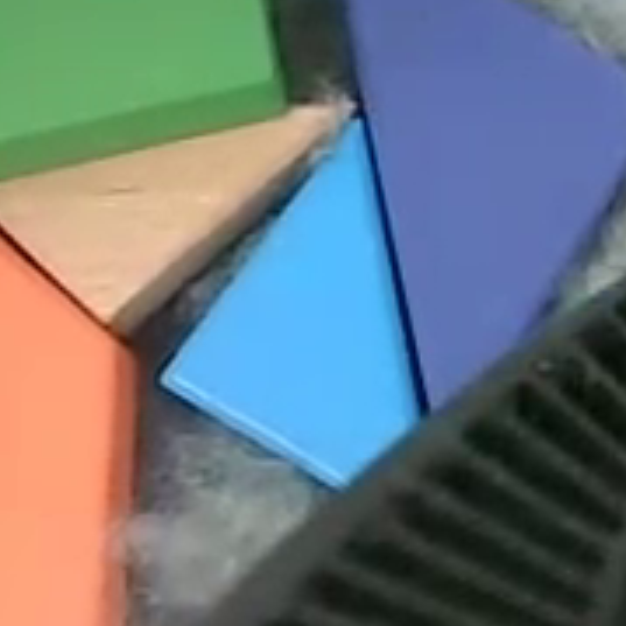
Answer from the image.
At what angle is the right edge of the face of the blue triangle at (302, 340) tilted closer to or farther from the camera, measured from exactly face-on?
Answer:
6° closer to the camera.
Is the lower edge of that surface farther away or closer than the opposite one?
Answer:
Closer.
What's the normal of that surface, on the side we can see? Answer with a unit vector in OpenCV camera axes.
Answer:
[-0.10, -0.16, -0.98]
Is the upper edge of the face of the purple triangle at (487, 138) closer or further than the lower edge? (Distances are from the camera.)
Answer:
Further.
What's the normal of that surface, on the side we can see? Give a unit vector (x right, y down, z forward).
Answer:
[-0.12, -0.17, -0.98]
